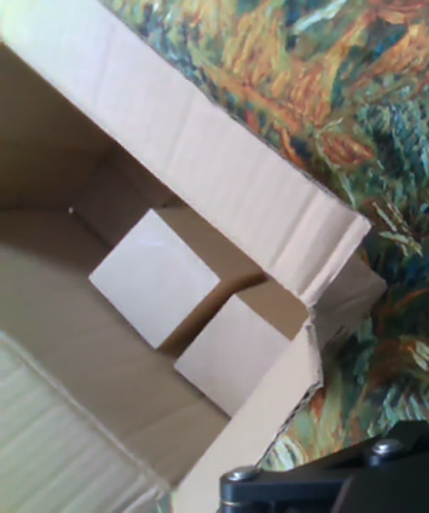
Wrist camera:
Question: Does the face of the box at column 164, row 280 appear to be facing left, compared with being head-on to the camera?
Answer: Yes.

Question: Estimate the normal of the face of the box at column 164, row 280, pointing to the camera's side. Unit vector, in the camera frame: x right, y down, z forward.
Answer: [-0.44, 0.04, -0.90]

